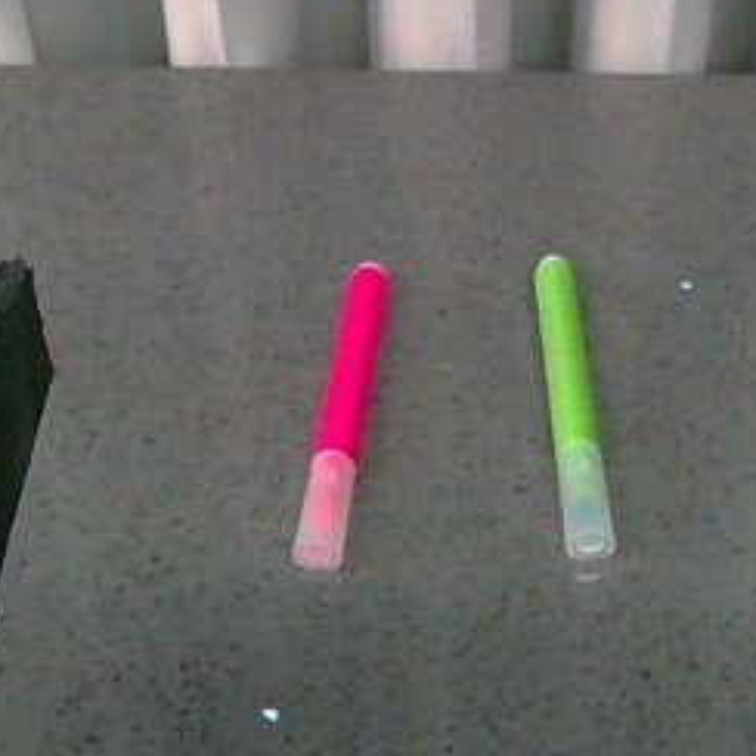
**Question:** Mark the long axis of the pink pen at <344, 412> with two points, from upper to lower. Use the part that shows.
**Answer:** <371, 264> and <315, 570>

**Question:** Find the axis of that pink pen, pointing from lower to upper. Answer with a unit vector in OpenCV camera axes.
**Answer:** x=0.11, y=-0.71, z=0.69

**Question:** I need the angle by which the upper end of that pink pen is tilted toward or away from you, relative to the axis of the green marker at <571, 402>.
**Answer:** 1° toward.

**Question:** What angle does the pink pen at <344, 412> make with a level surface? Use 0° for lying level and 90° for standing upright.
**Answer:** 2°.

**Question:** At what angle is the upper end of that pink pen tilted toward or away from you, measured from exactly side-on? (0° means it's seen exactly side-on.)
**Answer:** 43° away.

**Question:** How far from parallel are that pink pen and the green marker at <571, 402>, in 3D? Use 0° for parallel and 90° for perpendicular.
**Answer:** 5°.

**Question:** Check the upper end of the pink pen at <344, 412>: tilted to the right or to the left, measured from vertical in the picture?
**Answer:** Right.

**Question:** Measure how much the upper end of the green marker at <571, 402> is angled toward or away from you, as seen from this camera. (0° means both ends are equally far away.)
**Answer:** 44° away.

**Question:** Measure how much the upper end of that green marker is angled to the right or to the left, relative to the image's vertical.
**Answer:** 8° left.

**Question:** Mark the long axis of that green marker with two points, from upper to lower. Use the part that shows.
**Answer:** <550, 255> and <593, 559>

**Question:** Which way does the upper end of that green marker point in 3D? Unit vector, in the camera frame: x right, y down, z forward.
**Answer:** x=0.02, y=-0.71, z=0.71

